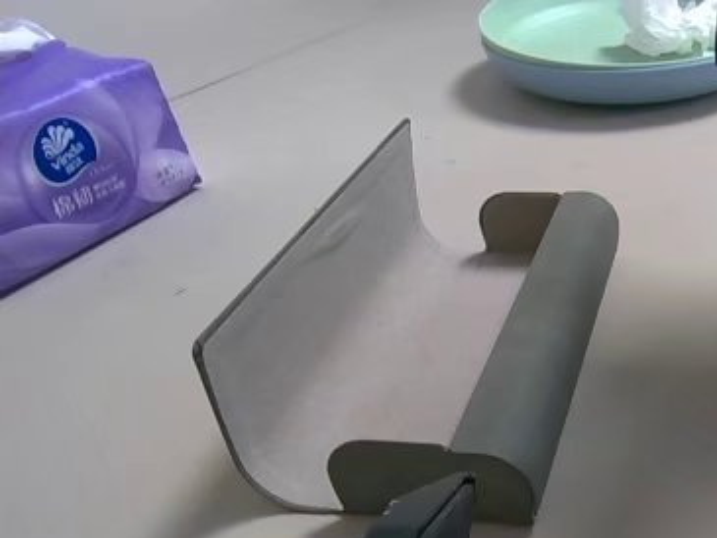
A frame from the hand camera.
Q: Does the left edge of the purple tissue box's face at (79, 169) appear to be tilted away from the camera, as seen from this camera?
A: no
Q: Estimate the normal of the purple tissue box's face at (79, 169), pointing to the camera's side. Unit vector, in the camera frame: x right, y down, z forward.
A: [0.78, 0.12, -0.61]
